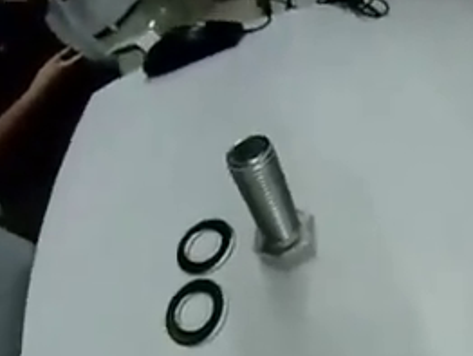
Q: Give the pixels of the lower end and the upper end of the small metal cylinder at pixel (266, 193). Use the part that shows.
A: (291, 247) and (242, 139)
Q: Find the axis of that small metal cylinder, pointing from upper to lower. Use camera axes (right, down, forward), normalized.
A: (0.37, 0.69, 0.62)
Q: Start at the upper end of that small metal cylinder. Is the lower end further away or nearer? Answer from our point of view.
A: Further away
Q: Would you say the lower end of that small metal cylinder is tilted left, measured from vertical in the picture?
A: No
